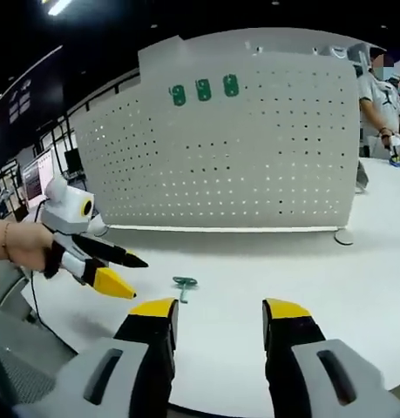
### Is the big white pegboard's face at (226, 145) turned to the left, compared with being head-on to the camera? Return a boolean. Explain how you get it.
Normal (right, down, forward): (-0.31, 0.48, -0.82)
Result: true

